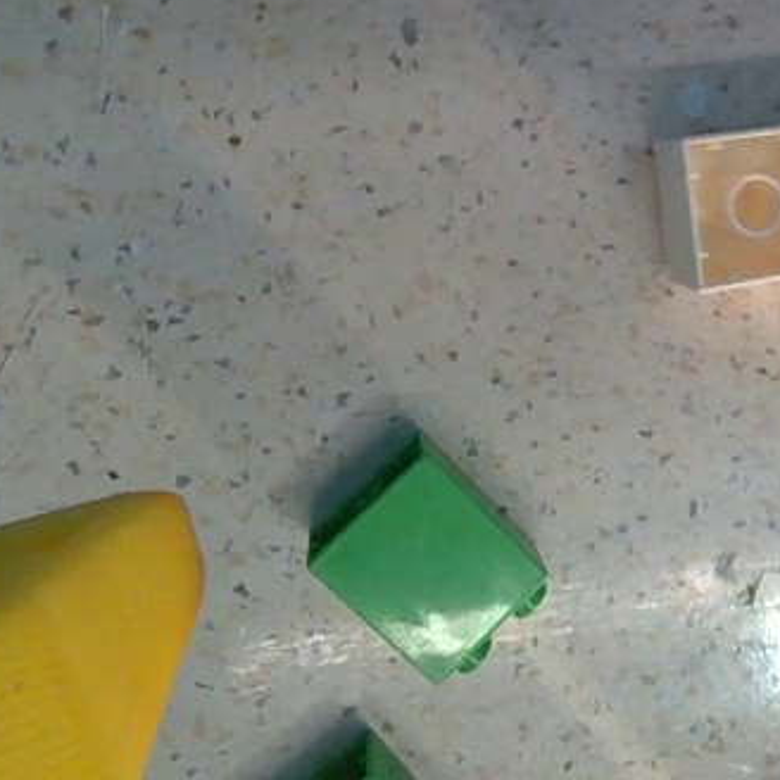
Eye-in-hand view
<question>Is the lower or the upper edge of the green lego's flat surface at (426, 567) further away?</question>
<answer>Lower.</answer>
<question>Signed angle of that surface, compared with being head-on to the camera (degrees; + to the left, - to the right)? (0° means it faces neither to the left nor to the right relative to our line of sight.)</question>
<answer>-4</answer>
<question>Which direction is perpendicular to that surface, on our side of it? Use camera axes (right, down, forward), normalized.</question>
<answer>x=0.01, y=0.25, z=-0.97</answer>
